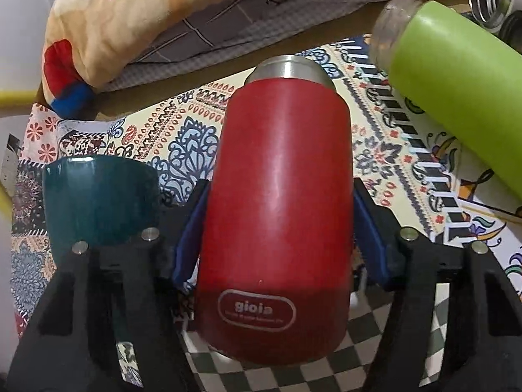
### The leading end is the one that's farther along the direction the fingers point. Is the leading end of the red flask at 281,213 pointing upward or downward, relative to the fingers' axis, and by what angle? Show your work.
Ends: upper 292,56; lower 267,365
Axis, lower to upper (right, down, forward): (0.11, -0.97, 0.24)
Fingers: (0.06, -0.54, 0.84)
Result: up by 43 degrees

